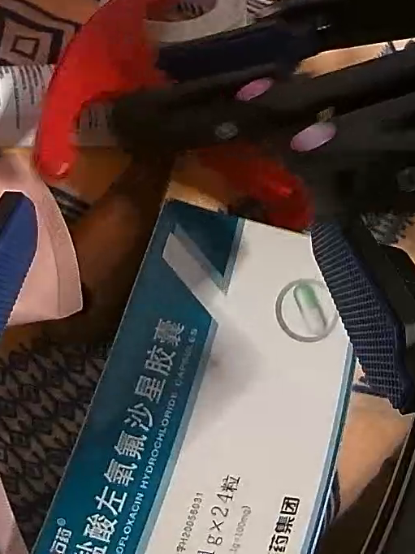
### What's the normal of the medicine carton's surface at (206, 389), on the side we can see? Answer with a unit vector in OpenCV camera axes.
[0.31, -0.28, -0.91]

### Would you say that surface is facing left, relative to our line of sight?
No.

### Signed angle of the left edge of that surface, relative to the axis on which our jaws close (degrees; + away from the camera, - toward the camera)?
-14

